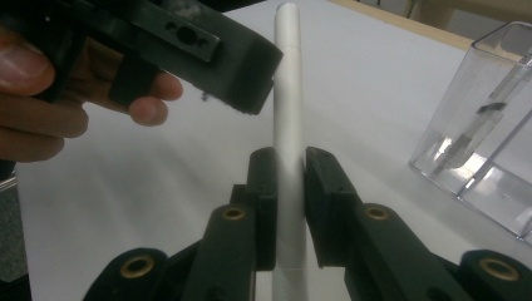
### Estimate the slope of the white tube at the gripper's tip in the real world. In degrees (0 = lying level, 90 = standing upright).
27 degrees

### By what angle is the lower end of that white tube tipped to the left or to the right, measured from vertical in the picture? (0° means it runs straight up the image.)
to the right by 1 degree

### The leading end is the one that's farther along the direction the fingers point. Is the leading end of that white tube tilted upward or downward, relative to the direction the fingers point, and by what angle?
upward by 56 degrees

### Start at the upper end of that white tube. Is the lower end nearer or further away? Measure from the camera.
nearer

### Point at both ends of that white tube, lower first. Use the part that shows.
(291, 300) and (287, 4)

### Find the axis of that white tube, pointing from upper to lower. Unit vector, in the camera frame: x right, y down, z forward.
(-0.01, 0.96, -0.28)

